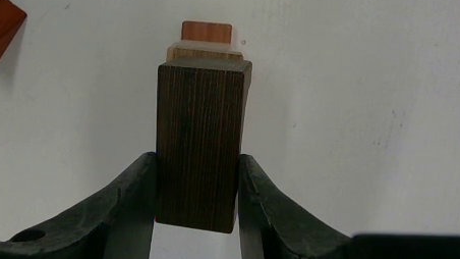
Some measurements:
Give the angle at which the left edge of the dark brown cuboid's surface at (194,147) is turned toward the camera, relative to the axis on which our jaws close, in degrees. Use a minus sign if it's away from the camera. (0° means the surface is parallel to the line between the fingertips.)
-3
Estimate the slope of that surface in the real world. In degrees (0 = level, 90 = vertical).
3°.
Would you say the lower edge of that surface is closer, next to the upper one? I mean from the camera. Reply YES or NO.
NO
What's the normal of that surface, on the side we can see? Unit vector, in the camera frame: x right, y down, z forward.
x=-0.02, y=0.30, z=-0.95
